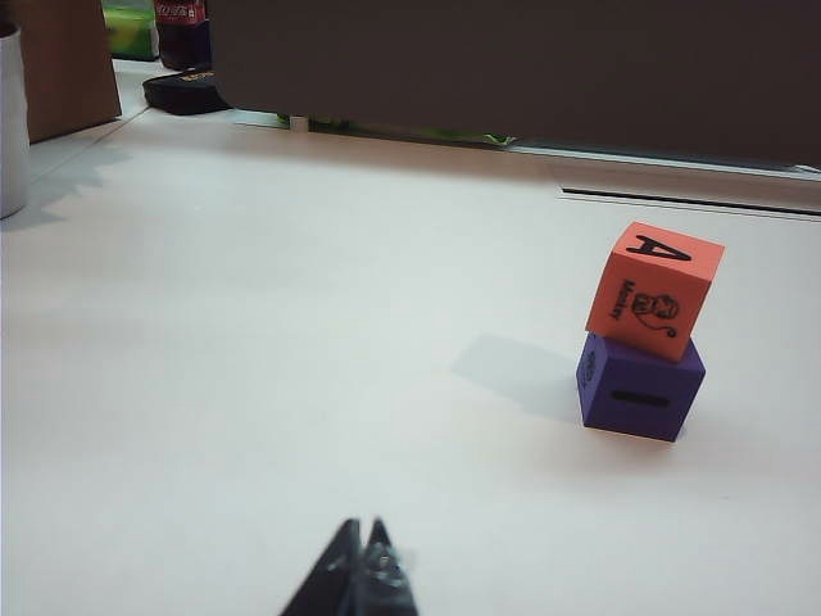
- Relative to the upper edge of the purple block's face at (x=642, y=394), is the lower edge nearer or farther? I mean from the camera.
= Farther
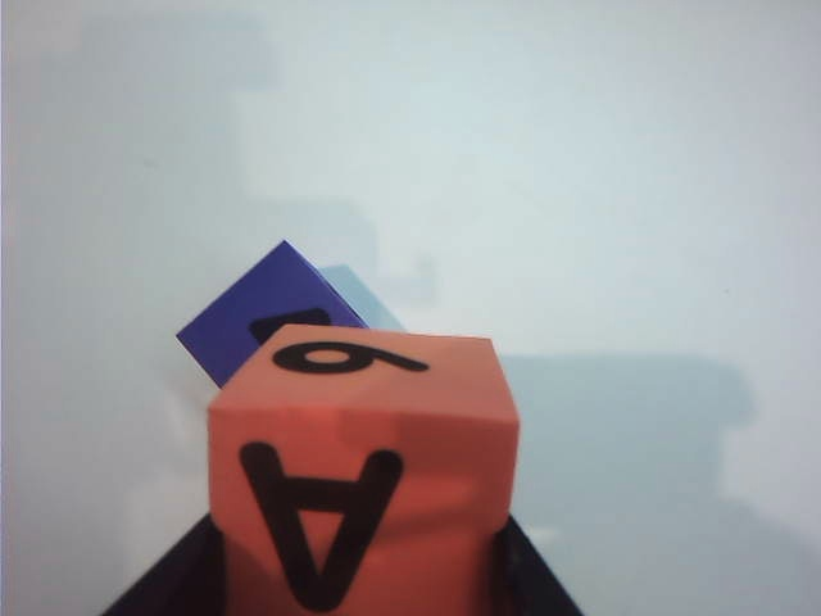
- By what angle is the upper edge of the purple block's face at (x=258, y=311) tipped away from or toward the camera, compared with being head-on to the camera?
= Away from the camera by 9 deg
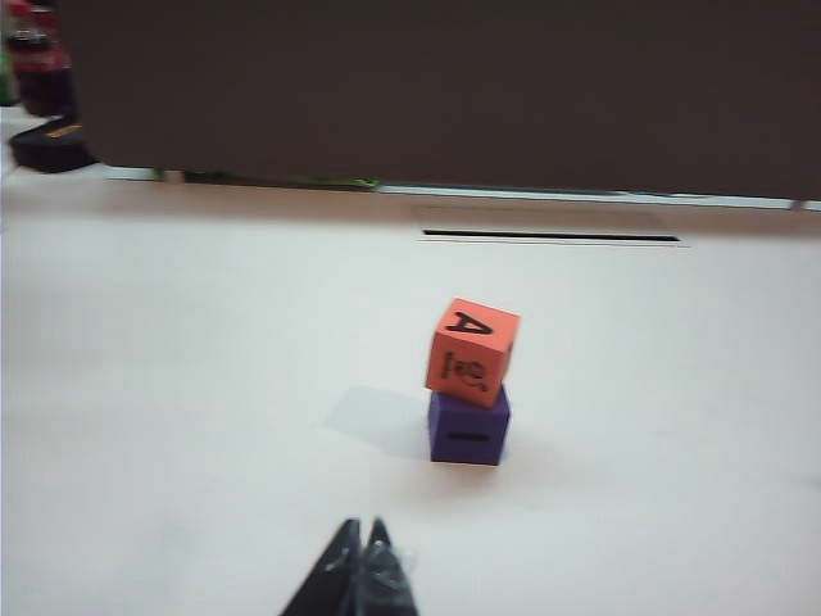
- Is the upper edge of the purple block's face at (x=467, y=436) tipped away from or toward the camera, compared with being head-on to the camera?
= Toward the camera
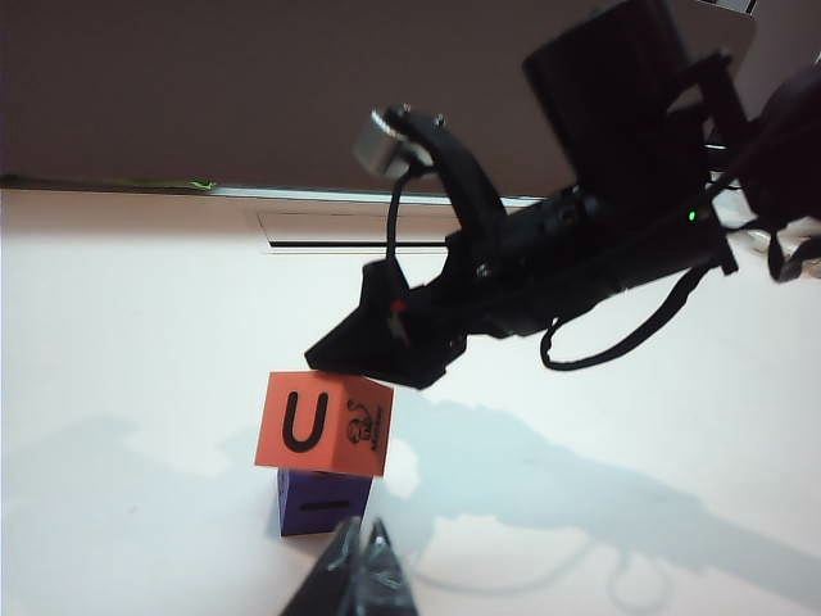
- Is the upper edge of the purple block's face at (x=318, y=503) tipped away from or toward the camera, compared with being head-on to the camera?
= Toward the camera
